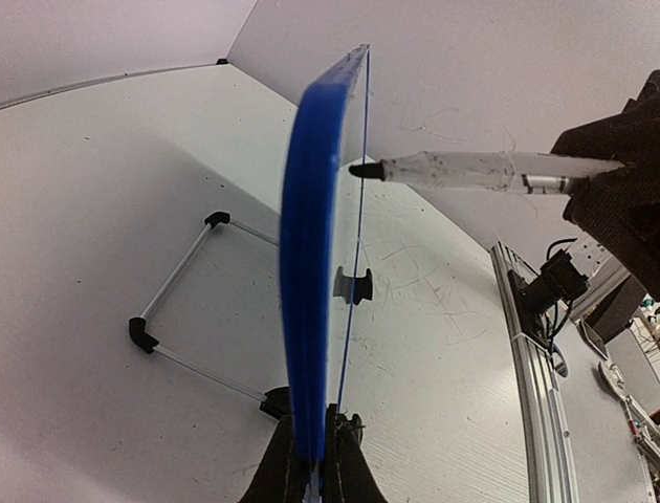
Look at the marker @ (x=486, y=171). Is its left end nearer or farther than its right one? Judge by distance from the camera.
Nearer.

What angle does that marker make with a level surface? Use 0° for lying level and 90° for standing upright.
30 degrees.

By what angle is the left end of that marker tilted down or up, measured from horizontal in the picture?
1 degree up.

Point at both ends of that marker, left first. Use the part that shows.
(x=349, y=173) and (x=623, y=176)

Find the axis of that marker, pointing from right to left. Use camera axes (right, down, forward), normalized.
[-0.99, 0.07, -0.11]

